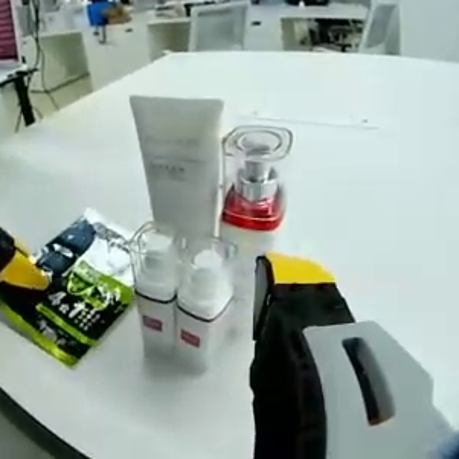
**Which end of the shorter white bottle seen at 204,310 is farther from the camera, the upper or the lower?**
the lower end

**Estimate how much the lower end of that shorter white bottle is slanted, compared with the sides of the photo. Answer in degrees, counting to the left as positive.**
9

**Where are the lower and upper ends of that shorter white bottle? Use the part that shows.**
193,371 and 212,249

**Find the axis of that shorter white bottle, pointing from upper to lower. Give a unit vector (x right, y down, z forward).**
x=-0.05, y=0.80, z=0.60

